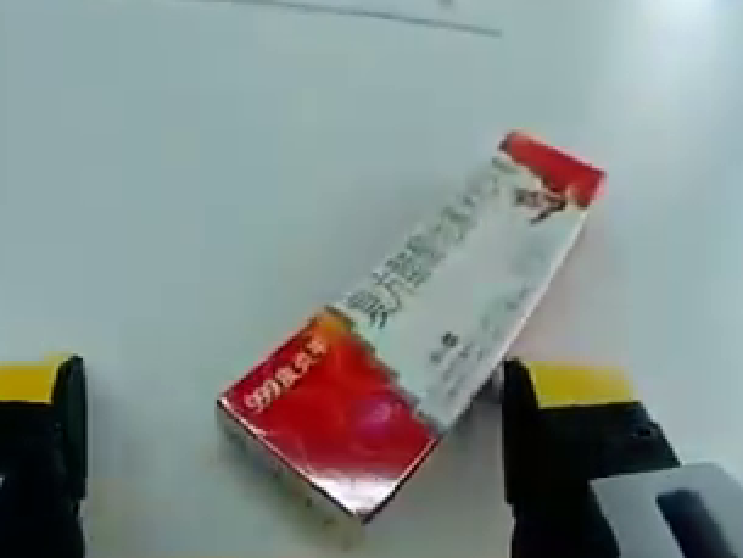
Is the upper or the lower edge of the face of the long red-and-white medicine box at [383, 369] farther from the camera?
the upper edge
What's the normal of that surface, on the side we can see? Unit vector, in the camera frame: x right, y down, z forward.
(0.17, -0.63, -0.76)
